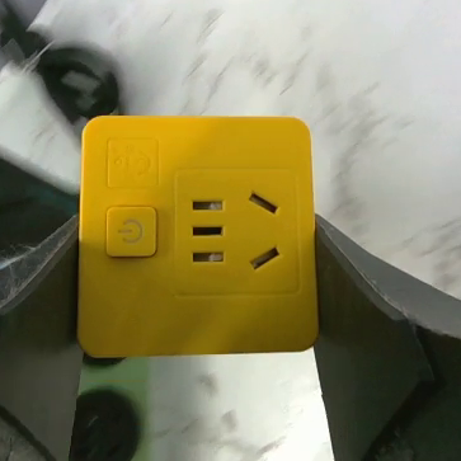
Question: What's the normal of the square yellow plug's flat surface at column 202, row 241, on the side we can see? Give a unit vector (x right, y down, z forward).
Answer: (0.09, -0.06, -0.99)

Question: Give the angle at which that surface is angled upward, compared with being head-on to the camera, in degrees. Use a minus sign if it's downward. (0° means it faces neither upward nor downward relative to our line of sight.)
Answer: 2

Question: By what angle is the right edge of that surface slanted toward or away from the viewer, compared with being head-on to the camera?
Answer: 2 degrees away from the viewer

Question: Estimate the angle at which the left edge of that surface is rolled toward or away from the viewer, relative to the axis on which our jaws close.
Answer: 2 degrees toward the viewer

